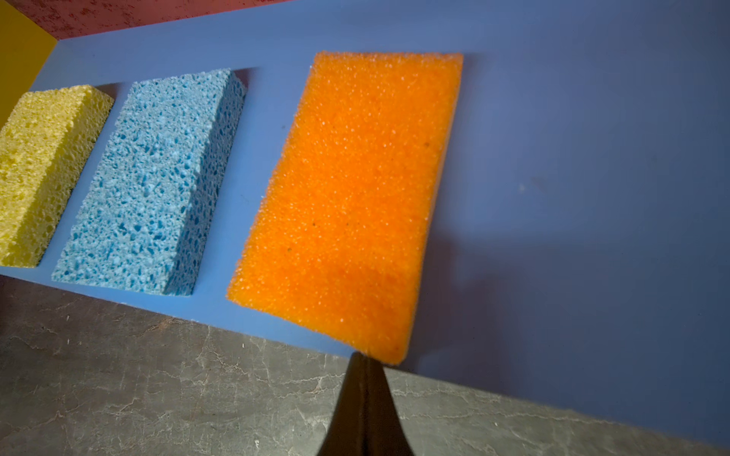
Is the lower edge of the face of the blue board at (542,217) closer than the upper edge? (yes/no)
Yes
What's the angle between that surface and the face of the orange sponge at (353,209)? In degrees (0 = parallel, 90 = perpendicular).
2°
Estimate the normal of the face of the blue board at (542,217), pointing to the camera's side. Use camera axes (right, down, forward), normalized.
[-0.22, -0.29, -0.93]
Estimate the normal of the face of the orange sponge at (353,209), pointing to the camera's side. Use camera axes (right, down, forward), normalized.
[-0.19, -0.29, -0.94]
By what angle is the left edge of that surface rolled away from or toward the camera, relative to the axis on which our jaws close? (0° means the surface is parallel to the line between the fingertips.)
12° away from the camera
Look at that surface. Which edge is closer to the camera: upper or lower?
The lower edge
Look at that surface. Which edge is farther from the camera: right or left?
The left edge
